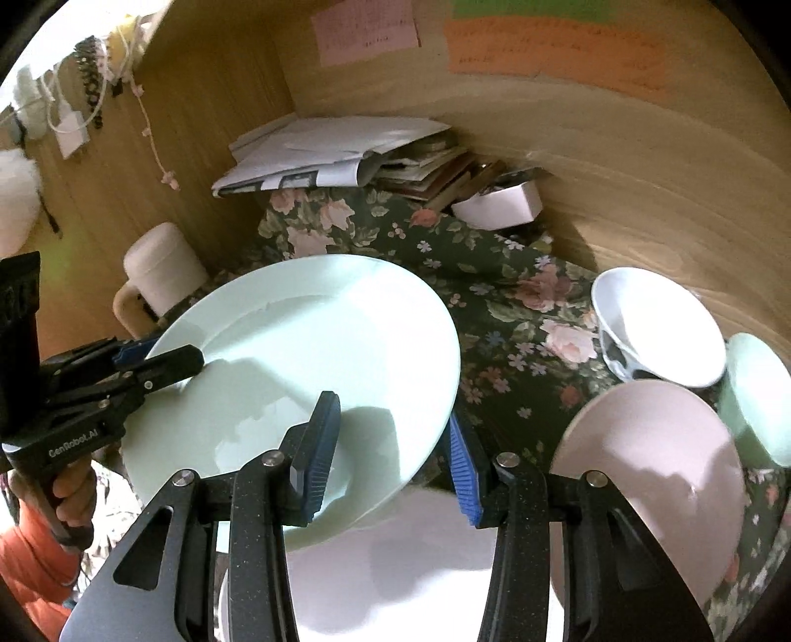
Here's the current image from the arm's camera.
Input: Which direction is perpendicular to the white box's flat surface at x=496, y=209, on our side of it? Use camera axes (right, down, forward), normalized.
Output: (-0.51, 0.48, -0.71)
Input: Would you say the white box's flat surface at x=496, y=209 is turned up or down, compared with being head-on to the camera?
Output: Down
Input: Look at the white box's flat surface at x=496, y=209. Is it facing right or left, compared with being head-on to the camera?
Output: Left
